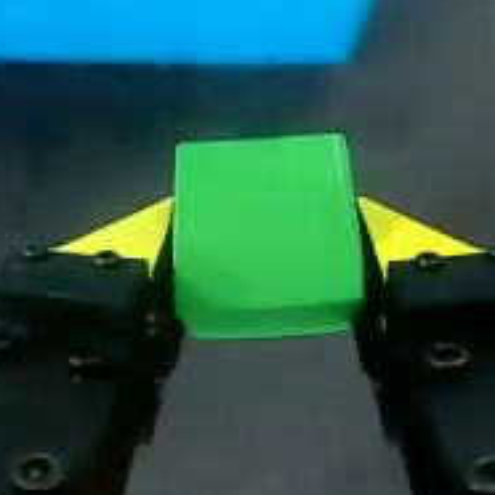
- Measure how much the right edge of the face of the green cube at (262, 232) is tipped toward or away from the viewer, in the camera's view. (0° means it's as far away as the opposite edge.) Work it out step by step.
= Normal (right, down, forward): x=-0.05, y=-0.31, z=-0.95
Result: 1 degree toward
